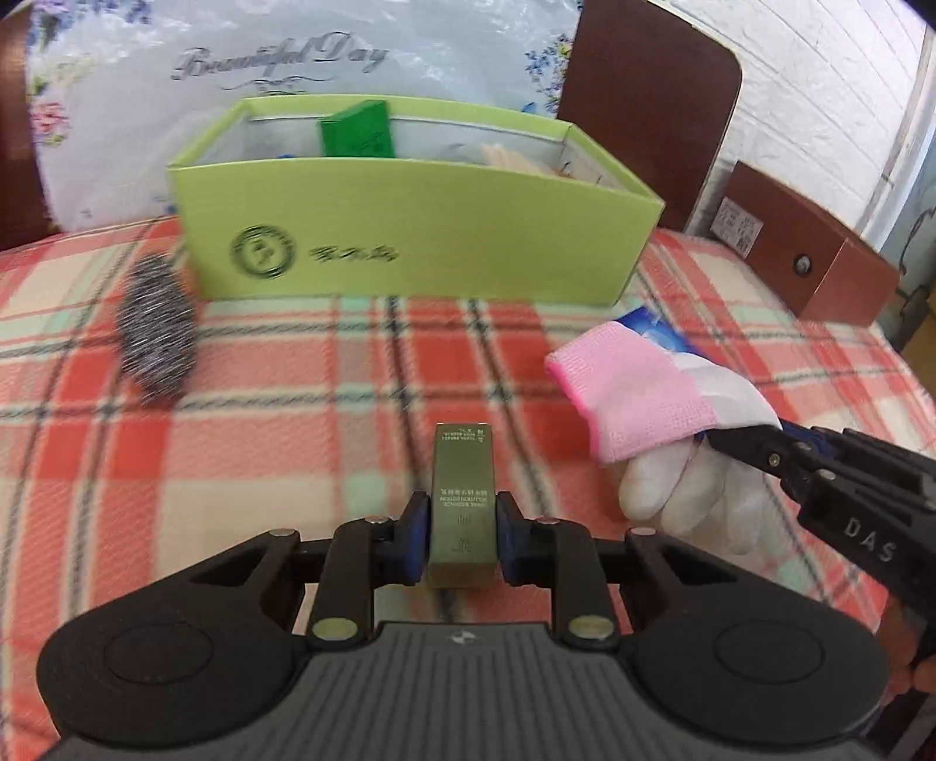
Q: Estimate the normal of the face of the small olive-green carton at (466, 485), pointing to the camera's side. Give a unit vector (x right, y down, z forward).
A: x=0.00, y=-0.73, z=-0.68
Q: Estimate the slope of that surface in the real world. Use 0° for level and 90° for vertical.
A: 12°
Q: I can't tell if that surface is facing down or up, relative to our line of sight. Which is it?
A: up
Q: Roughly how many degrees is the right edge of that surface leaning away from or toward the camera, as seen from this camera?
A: 0°
